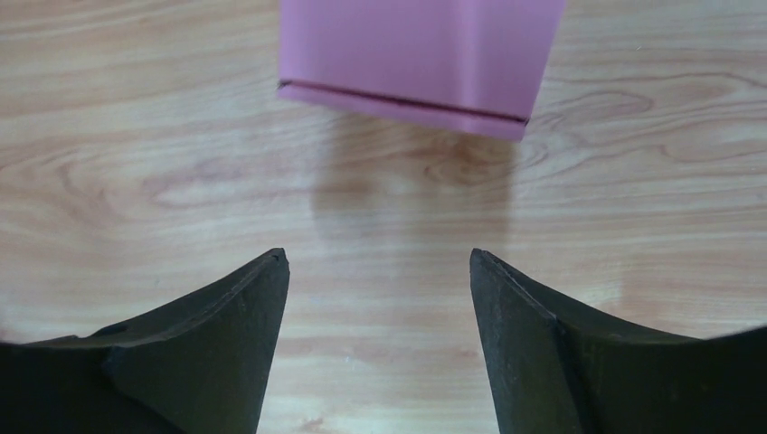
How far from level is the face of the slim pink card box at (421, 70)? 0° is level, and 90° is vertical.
2 degrees
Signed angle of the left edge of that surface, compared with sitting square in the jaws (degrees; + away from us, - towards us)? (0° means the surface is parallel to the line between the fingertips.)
7
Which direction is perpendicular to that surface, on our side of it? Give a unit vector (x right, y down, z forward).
[-0.13, 0.39, -0.91]
